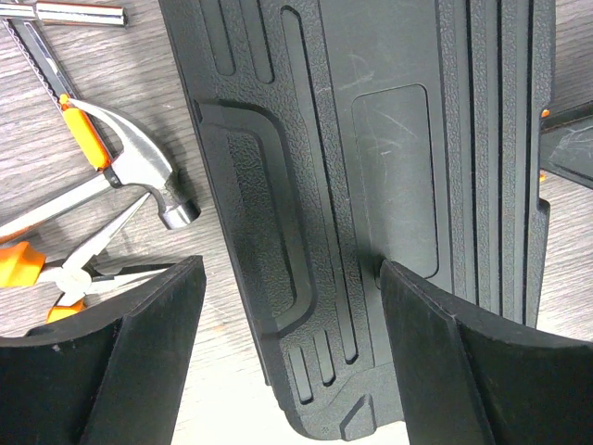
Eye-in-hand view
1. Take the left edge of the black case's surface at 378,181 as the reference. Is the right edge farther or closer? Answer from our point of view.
Farther
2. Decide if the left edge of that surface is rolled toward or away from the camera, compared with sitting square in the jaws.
Toward the camera
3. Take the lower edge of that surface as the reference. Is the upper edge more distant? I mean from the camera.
Nope
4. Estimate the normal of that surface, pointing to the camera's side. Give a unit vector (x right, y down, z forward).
x=0.17, y=0.29, z=-0.94
